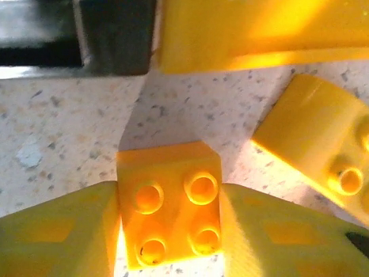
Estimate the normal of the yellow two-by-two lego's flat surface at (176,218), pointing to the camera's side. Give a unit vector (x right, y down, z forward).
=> [0.21, 0.11, -0.97]
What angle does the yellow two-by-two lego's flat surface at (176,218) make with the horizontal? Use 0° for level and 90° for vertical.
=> 11°
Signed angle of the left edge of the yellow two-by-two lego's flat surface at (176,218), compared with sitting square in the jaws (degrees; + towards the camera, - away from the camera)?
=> 10
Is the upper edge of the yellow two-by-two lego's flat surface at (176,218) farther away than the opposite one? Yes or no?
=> no
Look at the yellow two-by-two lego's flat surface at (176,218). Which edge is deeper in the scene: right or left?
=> right
